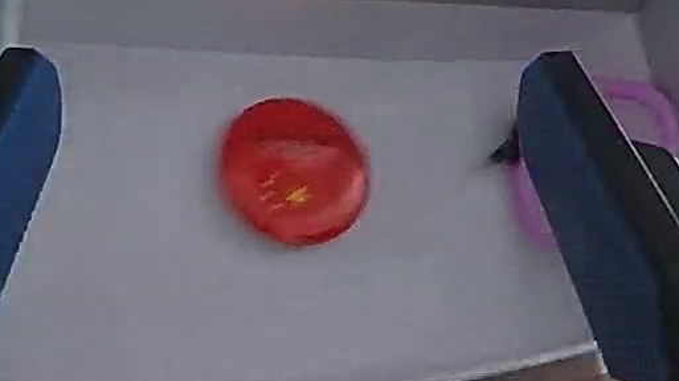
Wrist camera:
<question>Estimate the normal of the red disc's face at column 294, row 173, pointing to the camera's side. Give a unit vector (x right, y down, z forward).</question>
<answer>(0.39, -0.27, -0.88)</answer>
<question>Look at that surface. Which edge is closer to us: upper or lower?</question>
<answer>the lower edge</answer>
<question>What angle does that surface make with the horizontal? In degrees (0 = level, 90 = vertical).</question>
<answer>4 deg</answer>
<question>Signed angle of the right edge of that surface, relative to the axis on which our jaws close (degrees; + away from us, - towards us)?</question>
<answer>19</answer>
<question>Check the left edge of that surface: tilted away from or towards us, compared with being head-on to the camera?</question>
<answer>towards us</answer>
